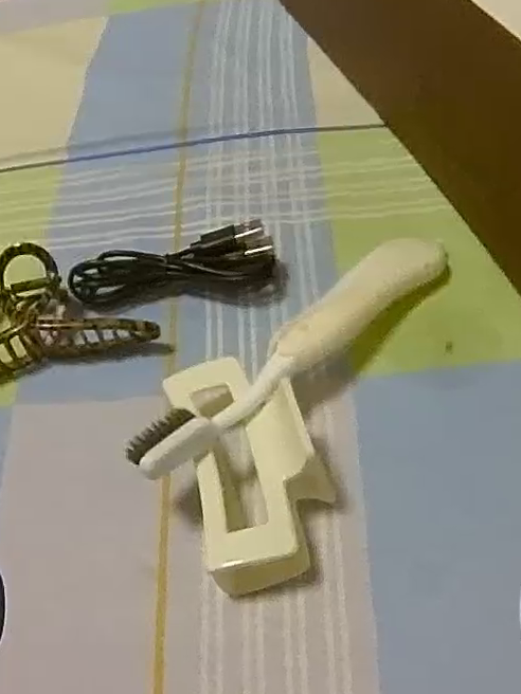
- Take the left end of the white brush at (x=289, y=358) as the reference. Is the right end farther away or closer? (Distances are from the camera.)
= farther away
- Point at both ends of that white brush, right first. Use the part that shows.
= (x=433, y=235) and (x=146, y=482)
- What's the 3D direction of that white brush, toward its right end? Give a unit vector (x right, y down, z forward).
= x=0.65, y=-0.54, z=0.54
